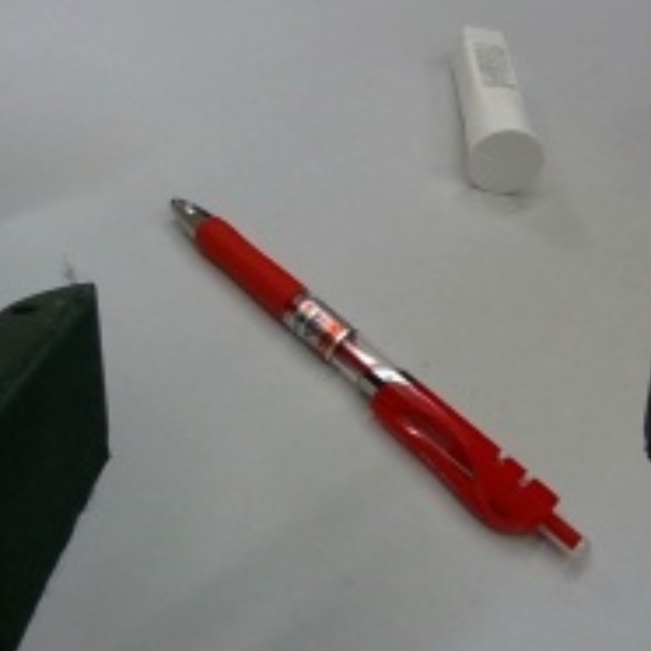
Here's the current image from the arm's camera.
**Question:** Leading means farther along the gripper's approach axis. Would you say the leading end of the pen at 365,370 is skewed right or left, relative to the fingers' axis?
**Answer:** left

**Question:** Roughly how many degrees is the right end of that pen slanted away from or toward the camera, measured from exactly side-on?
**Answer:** 20 degrees toward the camera

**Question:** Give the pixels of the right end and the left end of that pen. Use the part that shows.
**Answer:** 572,556 and 174,199

